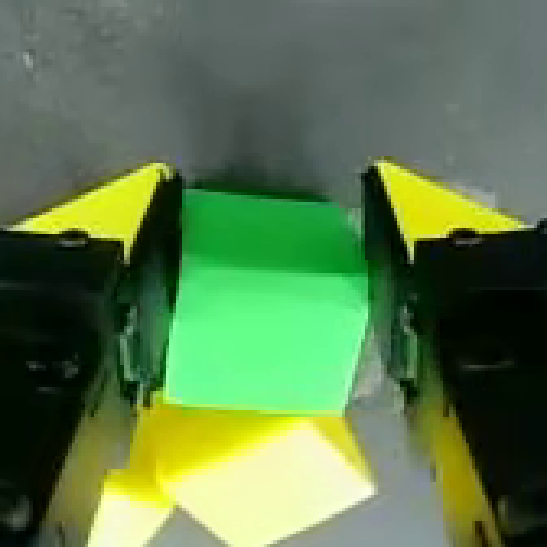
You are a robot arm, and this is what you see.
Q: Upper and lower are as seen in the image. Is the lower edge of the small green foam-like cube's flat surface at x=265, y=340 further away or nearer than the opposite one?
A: Further away.
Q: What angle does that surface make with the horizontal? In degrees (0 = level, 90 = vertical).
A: 3 degrees.
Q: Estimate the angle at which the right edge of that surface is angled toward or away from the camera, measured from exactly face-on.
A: Away from the camera by 6 degrees.
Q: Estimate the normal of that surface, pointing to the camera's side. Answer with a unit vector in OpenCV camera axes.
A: x=0.10, y=0.44, z=-0.89
